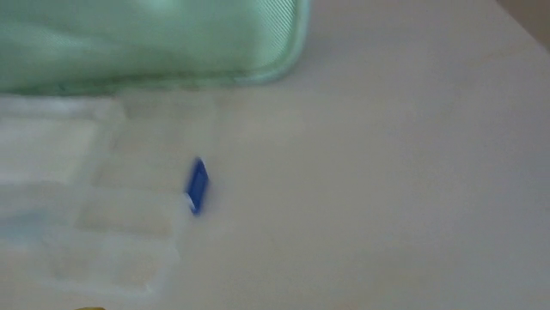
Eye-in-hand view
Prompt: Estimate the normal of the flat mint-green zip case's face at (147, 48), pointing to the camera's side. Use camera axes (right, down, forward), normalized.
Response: [0.09, 0.77, -0.63]

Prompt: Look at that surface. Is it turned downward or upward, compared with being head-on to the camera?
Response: Down.

